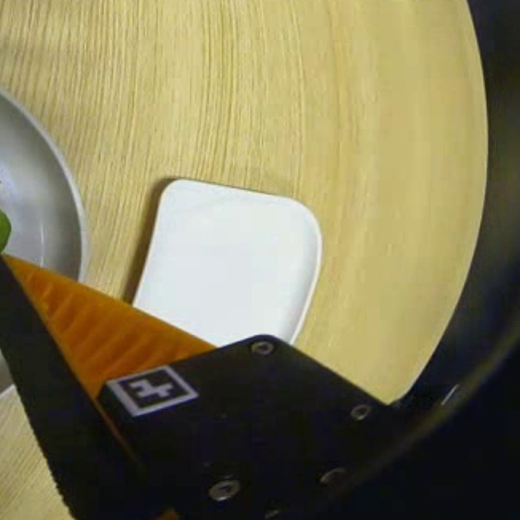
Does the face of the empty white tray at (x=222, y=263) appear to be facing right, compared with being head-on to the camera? yes
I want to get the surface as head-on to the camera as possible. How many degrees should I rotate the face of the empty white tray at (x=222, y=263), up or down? turn it 6° up
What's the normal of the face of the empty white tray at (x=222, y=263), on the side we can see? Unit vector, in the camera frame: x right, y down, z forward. x=0.66, y=0.07, z=-0.75
